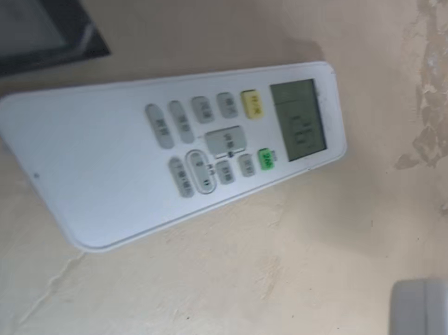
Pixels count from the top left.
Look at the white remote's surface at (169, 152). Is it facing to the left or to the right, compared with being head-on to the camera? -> Right.
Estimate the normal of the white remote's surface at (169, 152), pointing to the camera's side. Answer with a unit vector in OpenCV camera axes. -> [0.40, 0.14, -0.91]
